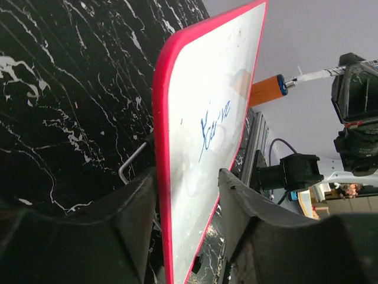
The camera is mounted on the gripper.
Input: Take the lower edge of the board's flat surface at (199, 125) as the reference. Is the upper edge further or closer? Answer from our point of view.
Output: closer
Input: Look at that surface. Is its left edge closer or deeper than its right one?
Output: closer
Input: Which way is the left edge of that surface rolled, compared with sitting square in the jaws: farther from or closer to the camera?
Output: closer to the camera
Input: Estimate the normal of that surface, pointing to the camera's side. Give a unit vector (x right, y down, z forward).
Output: [0.92, 0.24, -0.29]
